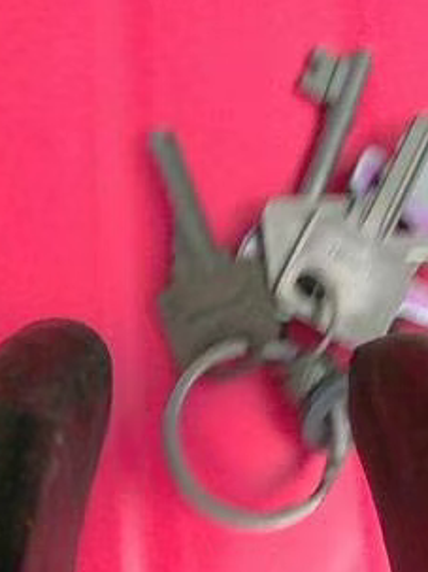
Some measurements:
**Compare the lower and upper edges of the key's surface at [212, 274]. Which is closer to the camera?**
The lower edge.

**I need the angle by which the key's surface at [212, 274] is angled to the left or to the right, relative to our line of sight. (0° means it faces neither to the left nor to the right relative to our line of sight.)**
To the left by 3°.

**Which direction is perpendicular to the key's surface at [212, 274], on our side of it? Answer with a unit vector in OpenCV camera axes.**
[-0.04, -0.34, -0.94]

